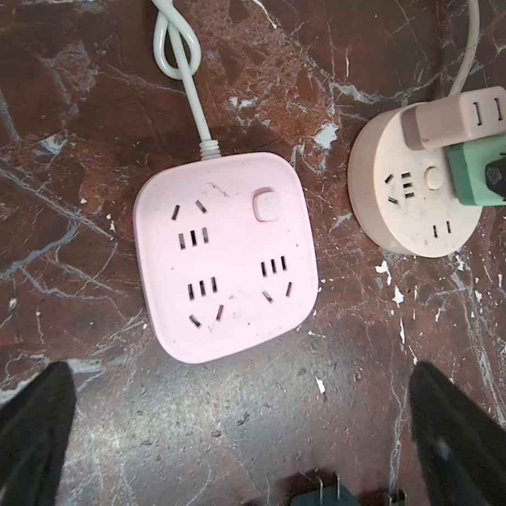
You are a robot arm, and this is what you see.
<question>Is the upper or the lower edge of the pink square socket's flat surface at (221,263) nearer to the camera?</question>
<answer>The upper edge.</answer>
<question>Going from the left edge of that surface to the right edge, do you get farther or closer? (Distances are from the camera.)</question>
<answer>Farther.</answer>
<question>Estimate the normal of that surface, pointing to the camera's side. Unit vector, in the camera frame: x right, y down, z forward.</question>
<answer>x=0.37, y=0.11, z=-0.92</answer>
